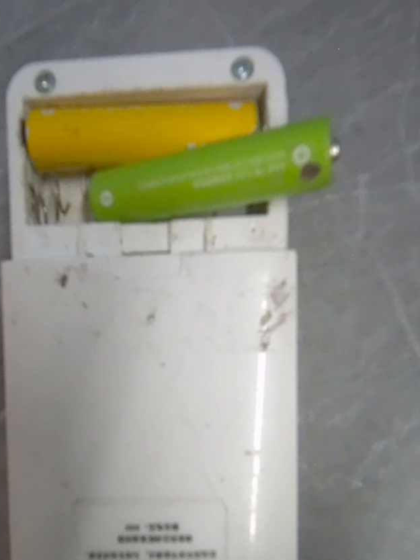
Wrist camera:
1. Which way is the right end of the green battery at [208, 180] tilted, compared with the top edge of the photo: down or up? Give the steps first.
Ends: right [337, 151]; left [90, 206]
Result: up
